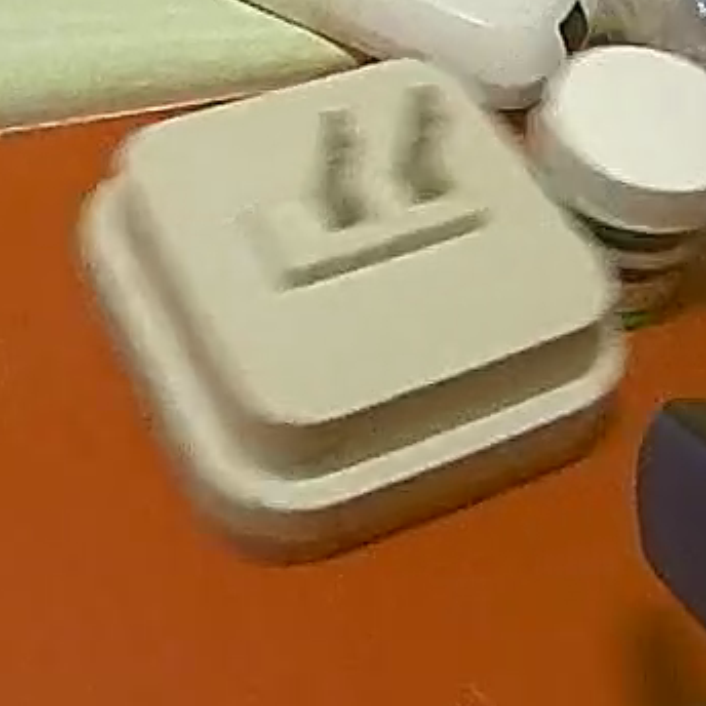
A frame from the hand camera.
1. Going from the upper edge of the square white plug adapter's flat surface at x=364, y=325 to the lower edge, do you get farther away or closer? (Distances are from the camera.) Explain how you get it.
Normal (right, down, forward): [0.15, -0.55, -0.82]
Result: closer
